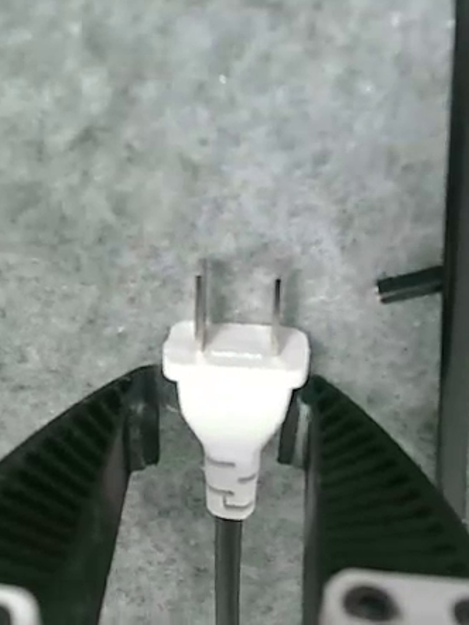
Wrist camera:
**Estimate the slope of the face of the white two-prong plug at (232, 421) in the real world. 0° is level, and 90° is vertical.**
1 deg

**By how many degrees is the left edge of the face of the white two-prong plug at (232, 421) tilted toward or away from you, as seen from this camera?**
2 deg away from me

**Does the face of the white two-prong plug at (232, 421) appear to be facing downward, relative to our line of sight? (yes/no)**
yes

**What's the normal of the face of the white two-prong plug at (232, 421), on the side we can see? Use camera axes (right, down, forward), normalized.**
x=-0.02, y=0.51, z=-0.86

